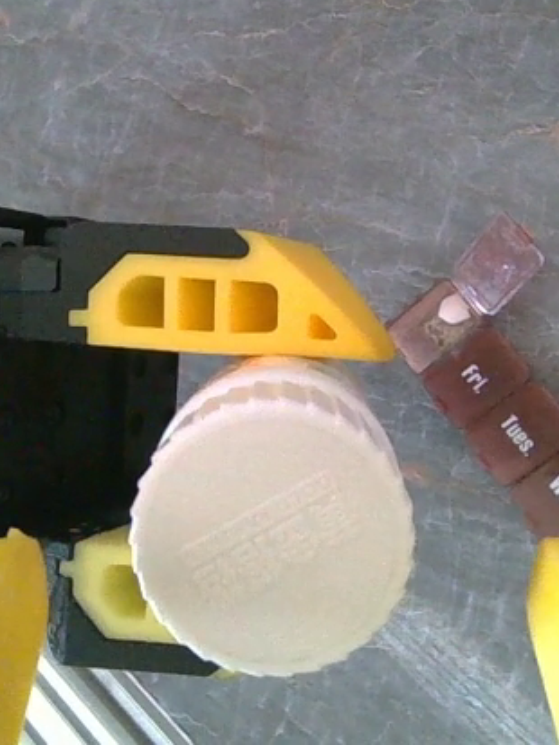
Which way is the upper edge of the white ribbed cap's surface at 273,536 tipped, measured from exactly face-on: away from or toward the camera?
Toward the camera.
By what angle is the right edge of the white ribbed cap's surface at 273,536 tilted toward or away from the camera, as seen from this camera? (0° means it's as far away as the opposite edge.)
Toward the camera by 5 degrees.
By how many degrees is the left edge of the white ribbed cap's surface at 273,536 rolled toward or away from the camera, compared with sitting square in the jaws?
Away from the camera by 4 degrees.
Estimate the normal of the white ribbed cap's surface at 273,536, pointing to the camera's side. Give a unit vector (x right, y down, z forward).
[-0.07, 0.12, -0.99]
